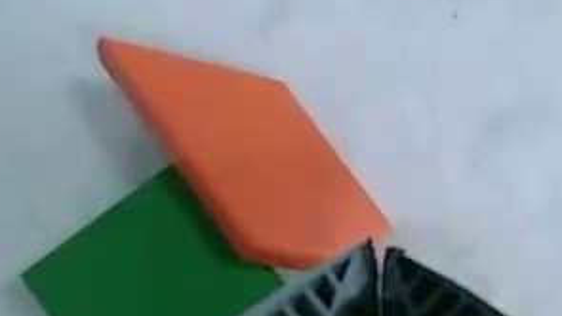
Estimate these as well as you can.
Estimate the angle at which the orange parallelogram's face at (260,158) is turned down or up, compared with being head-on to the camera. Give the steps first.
Normal (right, down, forward): x=0.22, y=-0.36, z=-0.91
Result: 21° up
